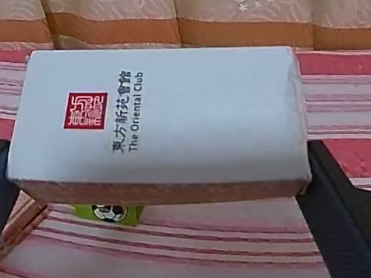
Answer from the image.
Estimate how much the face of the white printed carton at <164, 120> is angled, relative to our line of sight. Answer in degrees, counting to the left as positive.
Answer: 6
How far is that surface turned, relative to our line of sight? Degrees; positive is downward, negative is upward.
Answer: -26
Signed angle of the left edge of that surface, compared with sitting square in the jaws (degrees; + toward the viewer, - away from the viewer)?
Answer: -7
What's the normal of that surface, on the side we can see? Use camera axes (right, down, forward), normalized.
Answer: x=-0.05, y=-0.40, z=-0.92
